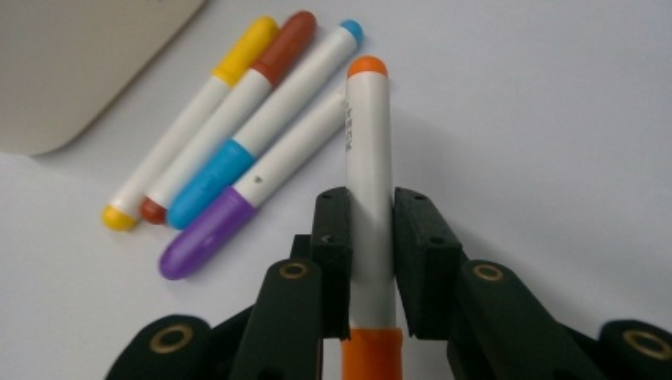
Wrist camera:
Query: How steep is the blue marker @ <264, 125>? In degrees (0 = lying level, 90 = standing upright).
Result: 2°.
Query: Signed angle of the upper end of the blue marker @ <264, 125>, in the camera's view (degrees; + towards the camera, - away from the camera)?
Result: -15
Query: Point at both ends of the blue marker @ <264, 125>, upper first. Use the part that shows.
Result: <357, 25> and <171, 225>
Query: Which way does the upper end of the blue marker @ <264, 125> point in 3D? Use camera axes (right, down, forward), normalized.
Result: (0.62, -0.75, 0.22)
